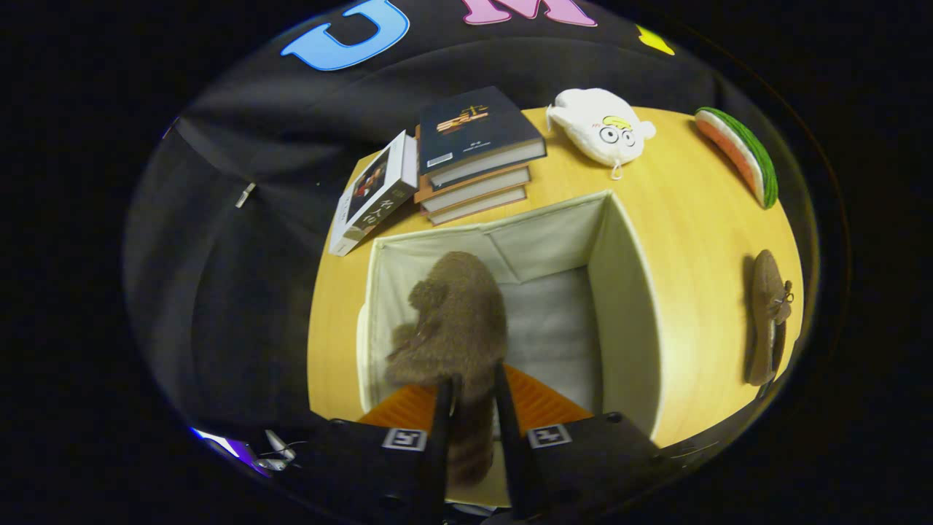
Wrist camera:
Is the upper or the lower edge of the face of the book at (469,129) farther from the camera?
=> The upper edge
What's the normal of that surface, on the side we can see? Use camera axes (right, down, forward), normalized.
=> (-0.37, -0.34, -0.87)
